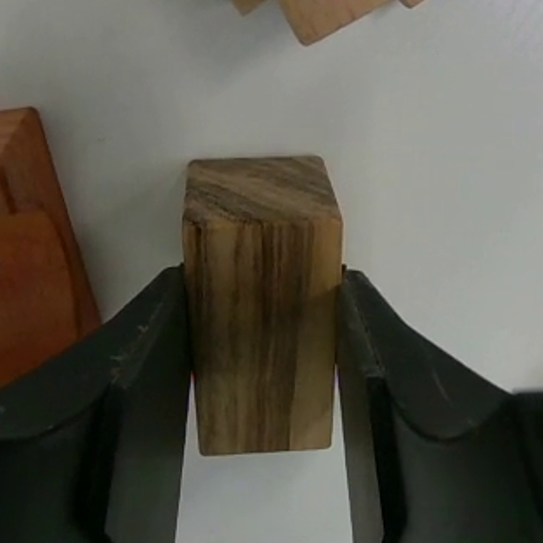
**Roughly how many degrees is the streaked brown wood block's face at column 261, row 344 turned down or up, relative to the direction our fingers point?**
28° up

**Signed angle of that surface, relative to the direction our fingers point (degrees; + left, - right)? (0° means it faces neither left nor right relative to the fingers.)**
-6

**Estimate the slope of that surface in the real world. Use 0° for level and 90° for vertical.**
6°

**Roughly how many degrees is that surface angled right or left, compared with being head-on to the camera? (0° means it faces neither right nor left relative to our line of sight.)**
4° right

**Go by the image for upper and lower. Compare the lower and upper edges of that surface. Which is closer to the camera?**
upper

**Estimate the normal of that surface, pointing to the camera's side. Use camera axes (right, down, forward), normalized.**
x=0.07, y=0.46, z=-0.89

